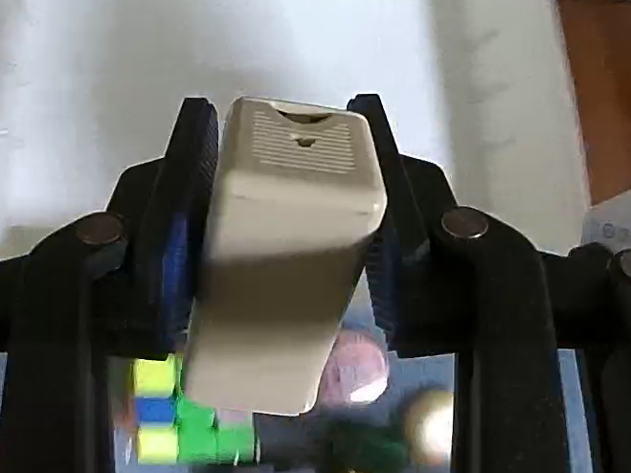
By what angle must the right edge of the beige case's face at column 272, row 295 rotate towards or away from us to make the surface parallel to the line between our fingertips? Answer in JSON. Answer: {"turn": "away", "degrees": 1}
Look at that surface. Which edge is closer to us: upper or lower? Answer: The upper edge
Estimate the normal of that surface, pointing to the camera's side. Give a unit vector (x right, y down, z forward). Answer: x=0.05, y=0.64, z=-0.77
